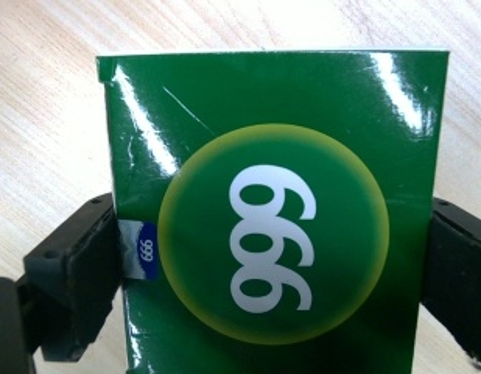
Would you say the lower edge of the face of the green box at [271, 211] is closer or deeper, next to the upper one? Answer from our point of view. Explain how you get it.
Normal (right, down, forward): (-0.04, 0.20, -0.98)
Result: Deeper.

